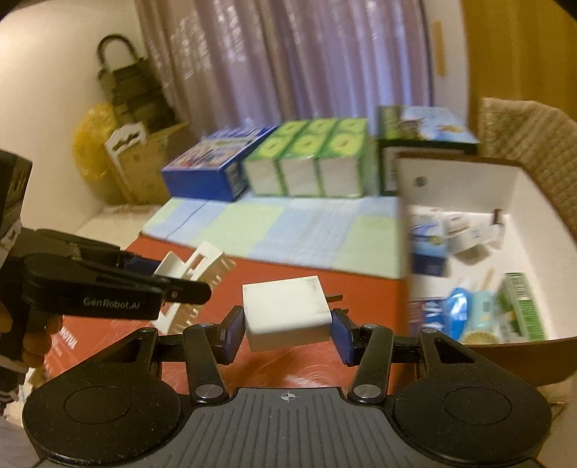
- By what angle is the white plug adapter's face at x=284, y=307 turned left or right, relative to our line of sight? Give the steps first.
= Normal (right, down, forward): x=-0.06, y=-0.72, z=-0.69
Result: left by 5°
